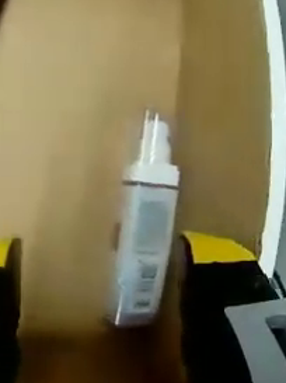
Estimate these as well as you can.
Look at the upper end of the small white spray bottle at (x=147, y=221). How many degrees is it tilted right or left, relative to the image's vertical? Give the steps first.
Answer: Ends: upper (x=158, y=112); lower (x=131, y=328)
Result: 7 degrees right
